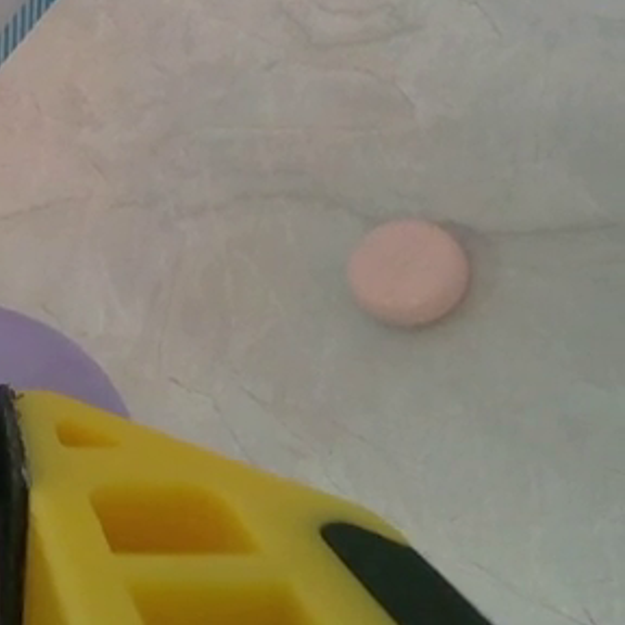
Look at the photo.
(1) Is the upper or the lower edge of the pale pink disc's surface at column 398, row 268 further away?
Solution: the upper edge
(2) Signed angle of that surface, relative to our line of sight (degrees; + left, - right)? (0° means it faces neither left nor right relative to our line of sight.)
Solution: 19
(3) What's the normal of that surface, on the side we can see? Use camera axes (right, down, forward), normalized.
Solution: x=-0.36, y=-0.41, z=-0.84
